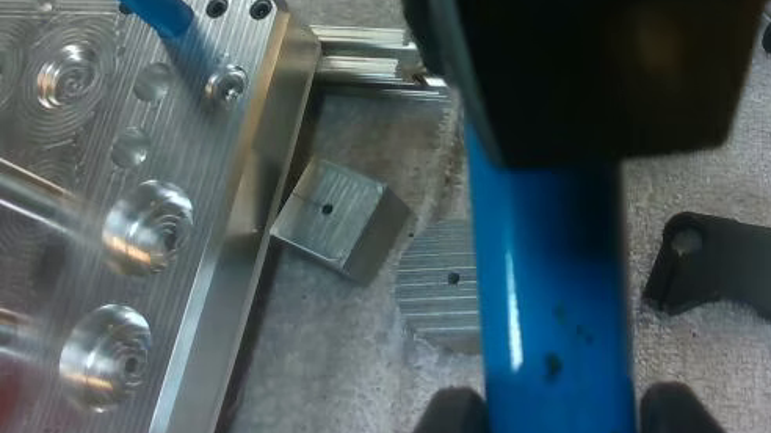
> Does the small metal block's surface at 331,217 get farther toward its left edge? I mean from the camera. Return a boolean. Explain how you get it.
Normal (right, down, forward): x=-0.38, y=-0.31, z=-0.87
Result: true
